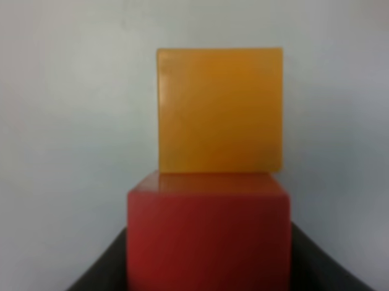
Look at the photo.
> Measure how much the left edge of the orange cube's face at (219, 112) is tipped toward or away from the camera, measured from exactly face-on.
Toward by 6°.
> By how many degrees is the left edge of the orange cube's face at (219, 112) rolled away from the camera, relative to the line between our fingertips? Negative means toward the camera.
0
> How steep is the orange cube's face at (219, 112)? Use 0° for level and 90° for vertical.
2°.
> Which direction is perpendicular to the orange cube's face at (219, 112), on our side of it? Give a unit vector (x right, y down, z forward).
(0.04, 0.09, -0.99)
